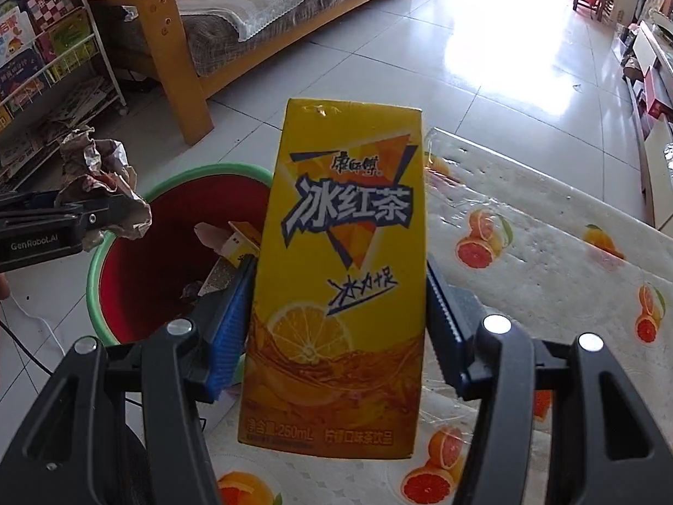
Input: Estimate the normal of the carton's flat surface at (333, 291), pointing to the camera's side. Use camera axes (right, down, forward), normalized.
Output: (-0.01, -0.24, -0.97)
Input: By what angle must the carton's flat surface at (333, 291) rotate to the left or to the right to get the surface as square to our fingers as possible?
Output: Turn it 1° to the right
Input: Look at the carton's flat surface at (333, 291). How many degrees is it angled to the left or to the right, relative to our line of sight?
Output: 1° to the left
